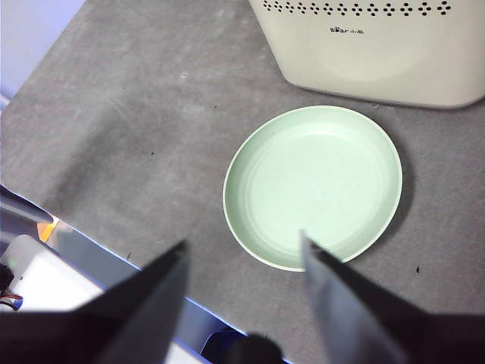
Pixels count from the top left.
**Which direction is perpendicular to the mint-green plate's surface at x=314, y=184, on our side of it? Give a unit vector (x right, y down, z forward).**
x=-0.39, y=-0.41, z=-0.83

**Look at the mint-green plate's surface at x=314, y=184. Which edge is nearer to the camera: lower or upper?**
lower

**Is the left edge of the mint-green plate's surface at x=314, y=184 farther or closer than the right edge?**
farther

